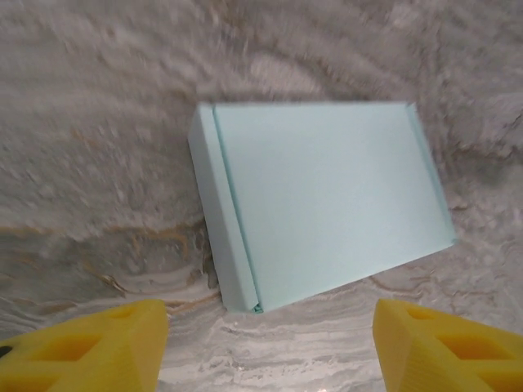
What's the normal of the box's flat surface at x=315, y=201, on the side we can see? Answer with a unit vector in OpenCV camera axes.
x=0.39, y=-0.24, z=-0.89
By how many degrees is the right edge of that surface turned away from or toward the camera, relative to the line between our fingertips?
away from the camera by 25 deg
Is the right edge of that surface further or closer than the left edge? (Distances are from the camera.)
further
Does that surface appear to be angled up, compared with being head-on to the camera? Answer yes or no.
yes
